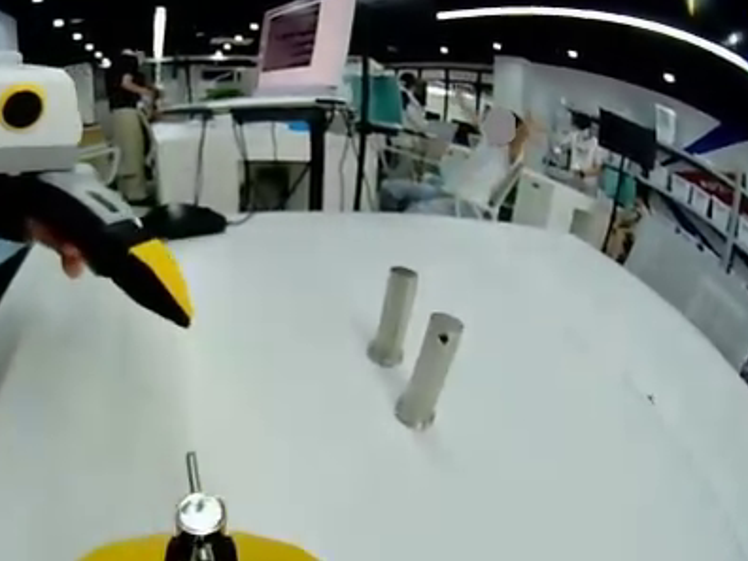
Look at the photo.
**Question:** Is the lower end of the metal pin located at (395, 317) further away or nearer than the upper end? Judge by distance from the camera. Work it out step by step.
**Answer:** Ends: lower (382, 366); upper (406, 268)
Axis, upper to lower (right, down, forward): [-0.19, 0.92, 0.35]
Result: Further away

